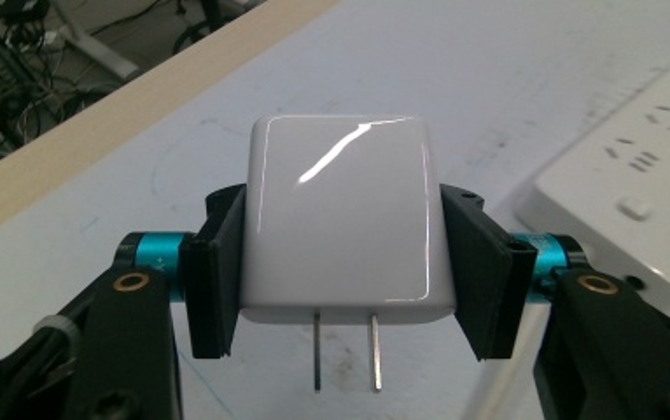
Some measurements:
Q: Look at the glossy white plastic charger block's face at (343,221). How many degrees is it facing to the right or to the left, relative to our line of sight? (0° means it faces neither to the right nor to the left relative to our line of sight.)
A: 6 deg to the right
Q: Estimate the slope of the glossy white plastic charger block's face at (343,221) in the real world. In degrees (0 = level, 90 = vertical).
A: 10 deg
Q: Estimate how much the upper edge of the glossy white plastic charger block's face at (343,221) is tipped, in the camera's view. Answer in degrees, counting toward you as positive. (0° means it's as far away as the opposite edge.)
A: -22
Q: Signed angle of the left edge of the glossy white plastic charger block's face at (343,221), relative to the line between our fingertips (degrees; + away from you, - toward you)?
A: 0
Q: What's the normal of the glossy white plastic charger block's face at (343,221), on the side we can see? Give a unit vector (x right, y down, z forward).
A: (0.07, -0.40, -0.92)
